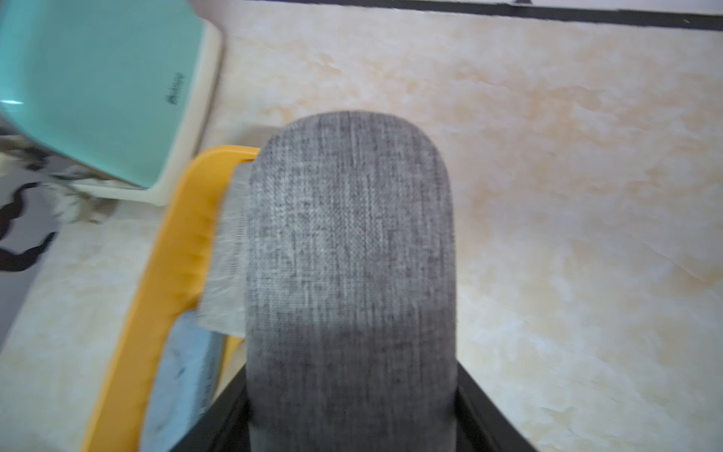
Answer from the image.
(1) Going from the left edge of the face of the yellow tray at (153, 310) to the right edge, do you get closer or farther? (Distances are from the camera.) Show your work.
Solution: Normal (right, down, forward): [0.91, 0.16, -0.38]
Result: Farther
